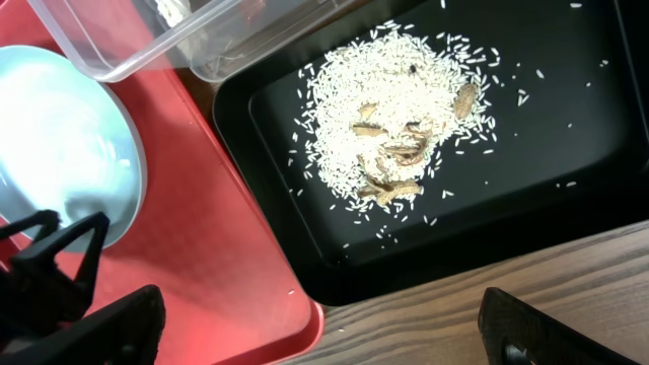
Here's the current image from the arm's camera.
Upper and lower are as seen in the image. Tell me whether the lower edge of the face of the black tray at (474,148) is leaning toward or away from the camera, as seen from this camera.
Away.

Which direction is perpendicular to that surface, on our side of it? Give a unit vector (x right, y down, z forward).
(-0.17, 0.29, -0.94)

